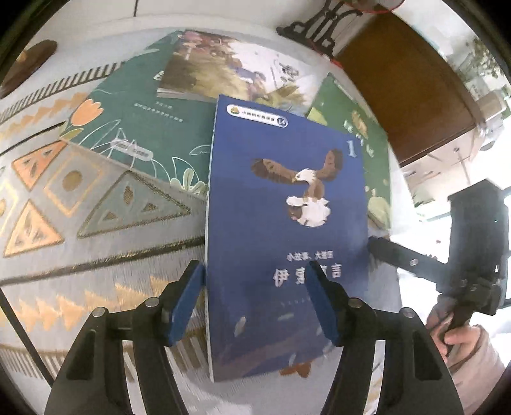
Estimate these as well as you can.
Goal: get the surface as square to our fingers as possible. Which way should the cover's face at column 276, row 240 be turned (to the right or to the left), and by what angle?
Turn it to the left by 22°
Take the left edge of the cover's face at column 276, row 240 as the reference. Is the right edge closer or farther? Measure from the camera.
Farther
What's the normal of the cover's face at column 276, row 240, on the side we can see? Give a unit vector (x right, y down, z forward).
(0.36, -0.20, -0.91)
